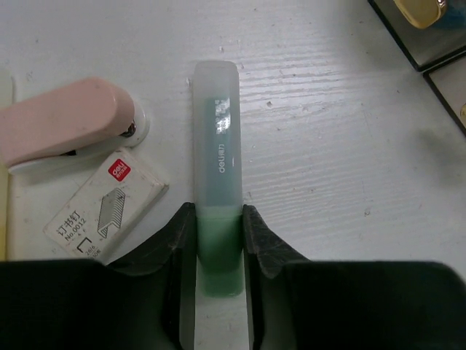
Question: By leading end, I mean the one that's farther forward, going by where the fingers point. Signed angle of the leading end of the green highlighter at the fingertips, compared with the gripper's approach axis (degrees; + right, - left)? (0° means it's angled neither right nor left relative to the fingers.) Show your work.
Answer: Ends: upper [216, 61]; lower [221, 297]
Axis, lower to upper (right, down, forward): (-0.02, -1.00, 0.06)
Fingers: (0.00, -0.77, 0.64)
Result: -1

